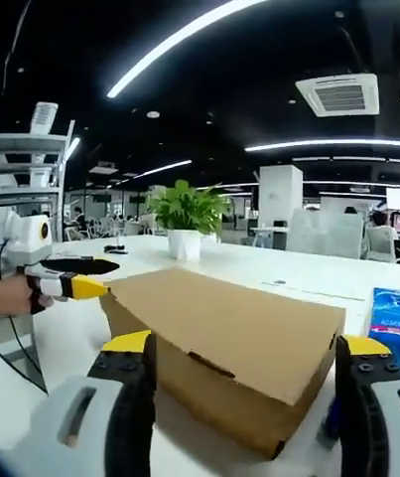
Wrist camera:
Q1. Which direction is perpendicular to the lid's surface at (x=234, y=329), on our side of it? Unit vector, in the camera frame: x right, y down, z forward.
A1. (0.00, -0.99, -0.14)

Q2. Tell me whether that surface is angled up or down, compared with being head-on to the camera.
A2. up

